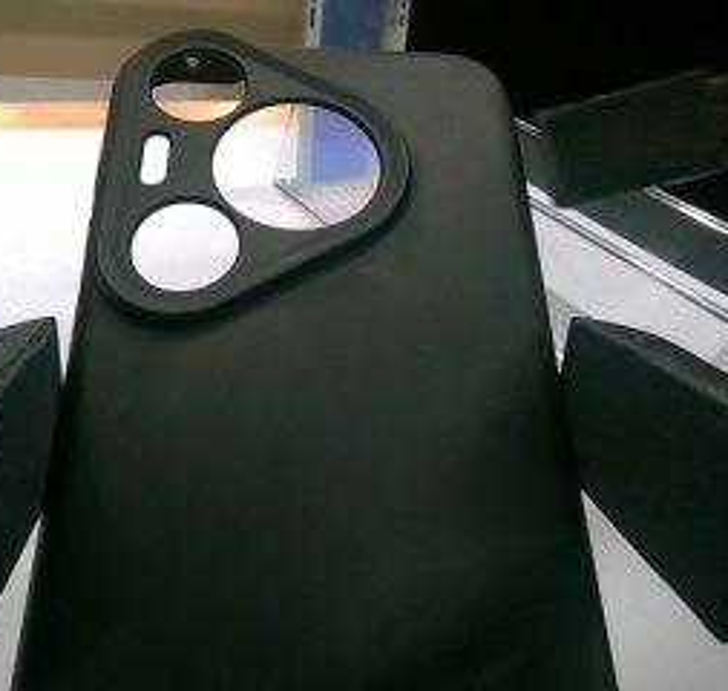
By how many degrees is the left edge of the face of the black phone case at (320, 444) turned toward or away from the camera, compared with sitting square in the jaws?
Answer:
away by 1 degree
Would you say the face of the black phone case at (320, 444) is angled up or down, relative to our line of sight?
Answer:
up
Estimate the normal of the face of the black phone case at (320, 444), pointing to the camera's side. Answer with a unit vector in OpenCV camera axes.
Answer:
(0.16, -0.34, -0.93)
